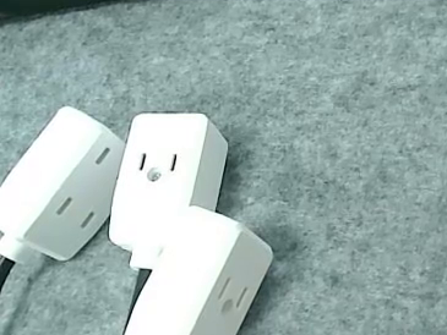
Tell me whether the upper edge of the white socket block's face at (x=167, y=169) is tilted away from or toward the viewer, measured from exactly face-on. Away from the viewer.
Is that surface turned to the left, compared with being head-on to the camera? Yes.
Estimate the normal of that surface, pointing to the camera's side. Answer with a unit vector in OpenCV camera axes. x=-0.41, y=-0.44, z=-0.80
